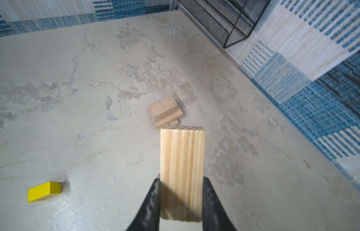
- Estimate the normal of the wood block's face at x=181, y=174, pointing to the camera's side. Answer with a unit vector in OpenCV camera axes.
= x=-0.05, y=0.07, z=-1.00
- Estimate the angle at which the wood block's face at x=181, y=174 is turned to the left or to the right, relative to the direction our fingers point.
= left by 4 deg
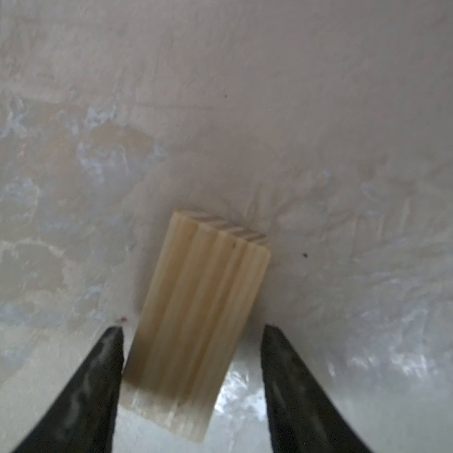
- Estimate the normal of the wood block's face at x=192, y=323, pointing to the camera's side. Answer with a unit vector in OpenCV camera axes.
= x=-0.06, y=0.20, z=-0.98
